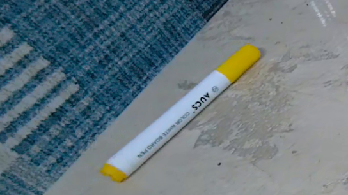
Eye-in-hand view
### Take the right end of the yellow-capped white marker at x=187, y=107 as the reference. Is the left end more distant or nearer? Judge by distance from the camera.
Nearer

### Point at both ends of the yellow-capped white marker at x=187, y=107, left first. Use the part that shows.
x=108, y=177 and x=256, y=47

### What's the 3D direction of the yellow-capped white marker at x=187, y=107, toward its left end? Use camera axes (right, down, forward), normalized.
(-0.66, 0.71, -0.25)

